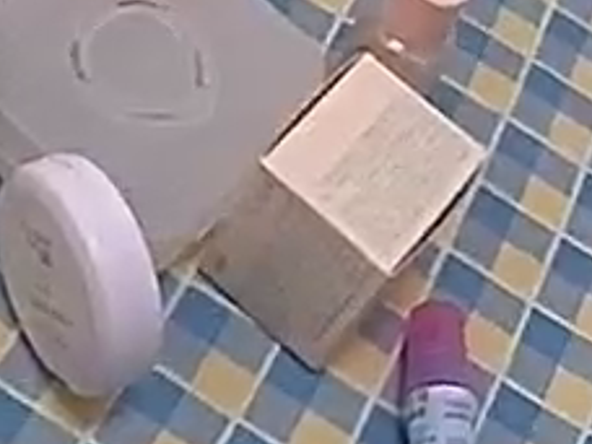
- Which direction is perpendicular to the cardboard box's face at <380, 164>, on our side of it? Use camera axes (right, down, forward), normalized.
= [0.34, -0.51, -0.79]
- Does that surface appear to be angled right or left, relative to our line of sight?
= right
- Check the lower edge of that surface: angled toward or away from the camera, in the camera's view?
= toward
